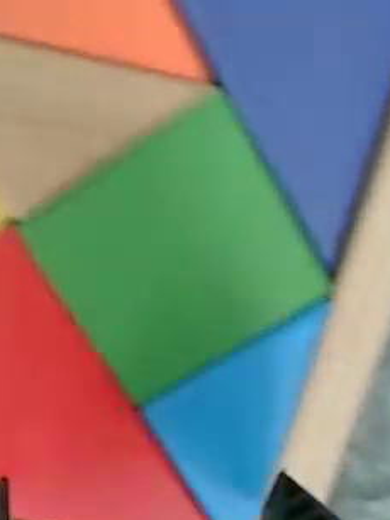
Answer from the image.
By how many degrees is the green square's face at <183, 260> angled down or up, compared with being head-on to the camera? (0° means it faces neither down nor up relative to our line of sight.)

down by 9 degrees

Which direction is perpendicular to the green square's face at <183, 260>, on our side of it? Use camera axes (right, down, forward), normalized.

x=0.08, y=0.15, z=-0.99

